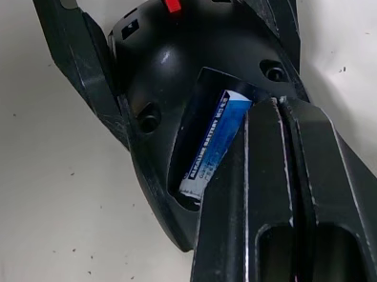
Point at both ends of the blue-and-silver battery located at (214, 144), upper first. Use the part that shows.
(239, 93) and (189, 197)
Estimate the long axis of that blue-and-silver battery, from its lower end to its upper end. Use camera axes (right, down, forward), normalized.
x=0.44, y=-0.90, z=0.00
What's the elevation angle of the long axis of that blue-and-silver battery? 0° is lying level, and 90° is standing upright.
18 deg
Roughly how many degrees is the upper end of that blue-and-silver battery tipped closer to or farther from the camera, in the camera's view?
farther by 1 deg
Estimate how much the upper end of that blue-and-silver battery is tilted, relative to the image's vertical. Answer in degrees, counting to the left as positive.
-26
